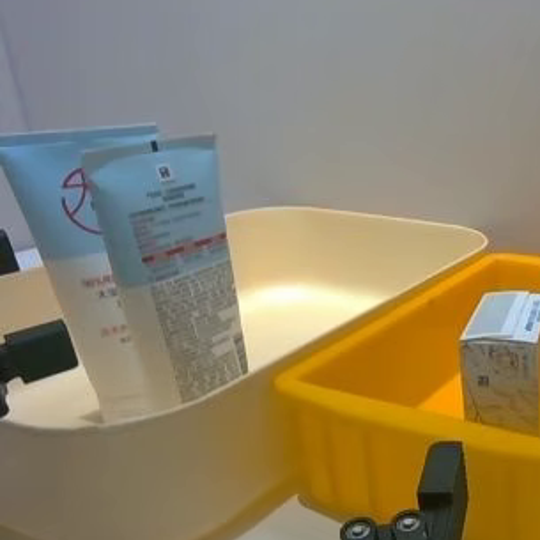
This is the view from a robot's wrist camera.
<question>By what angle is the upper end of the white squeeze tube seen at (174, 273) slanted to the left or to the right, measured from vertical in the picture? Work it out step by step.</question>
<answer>Ends: upper (145, 139); lower (202, 401)
Result: Left by 12°</answer>
